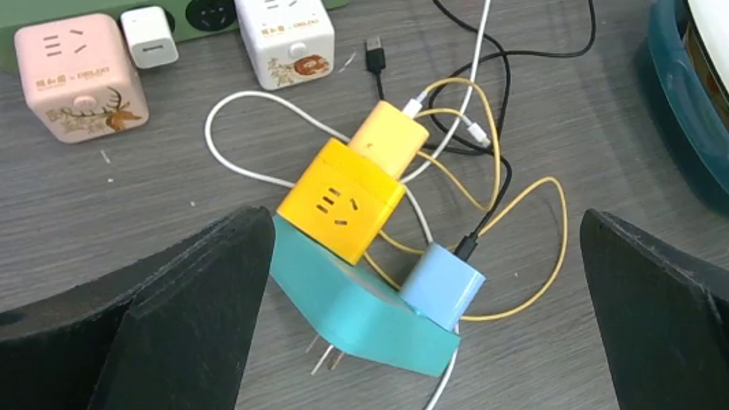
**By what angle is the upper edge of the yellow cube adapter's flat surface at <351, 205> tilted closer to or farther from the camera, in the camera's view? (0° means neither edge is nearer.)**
Farther by 4 degrees.

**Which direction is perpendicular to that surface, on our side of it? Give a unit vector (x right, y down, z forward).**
[0.00, -0.07, -1.00]

